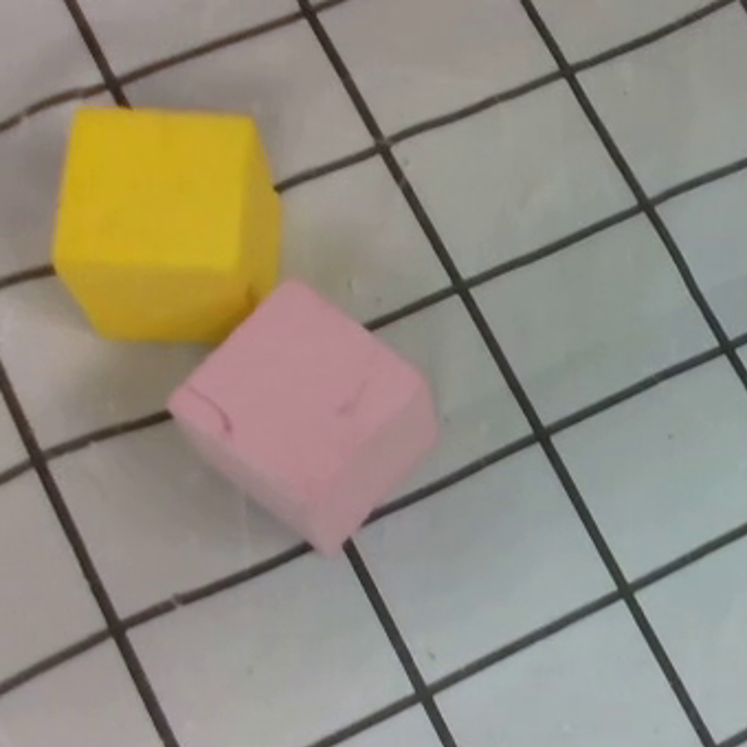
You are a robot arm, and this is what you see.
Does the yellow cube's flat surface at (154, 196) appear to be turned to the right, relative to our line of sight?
nope
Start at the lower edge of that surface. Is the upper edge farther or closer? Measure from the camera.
farther
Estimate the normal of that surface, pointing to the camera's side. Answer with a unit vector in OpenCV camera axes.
x=-0.11, y=-0.36, z=-0.93
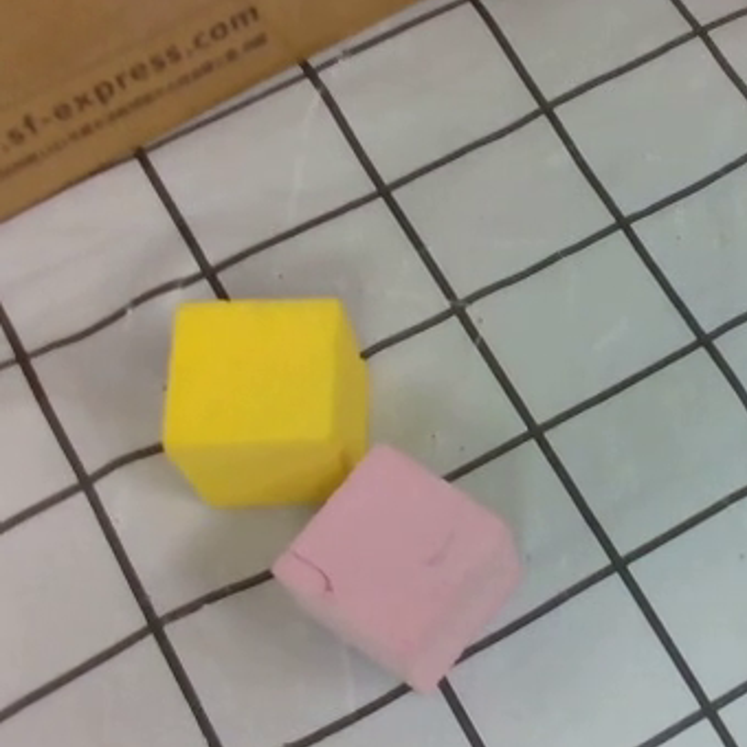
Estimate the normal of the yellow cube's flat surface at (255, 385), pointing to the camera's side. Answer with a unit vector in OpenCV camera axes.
x=-0.19, y=-0.42, z=-0.89
